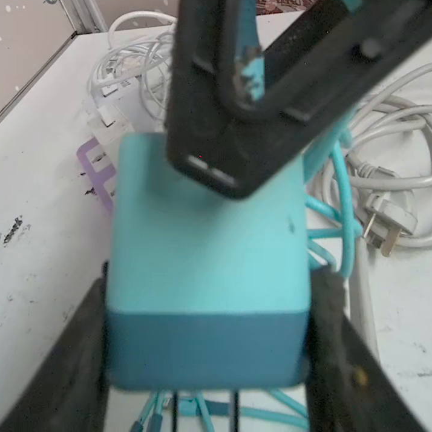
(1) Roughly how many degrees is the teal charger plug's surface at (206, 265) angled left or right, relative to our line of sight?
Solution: right by 3°
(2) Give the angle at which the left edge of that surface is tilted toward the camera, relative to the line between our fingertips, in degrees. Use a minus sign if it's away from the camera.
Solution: 2
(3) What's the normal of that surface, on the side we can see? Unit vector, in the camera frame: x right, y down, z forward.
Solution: [0.07, 0.06, -1.00]
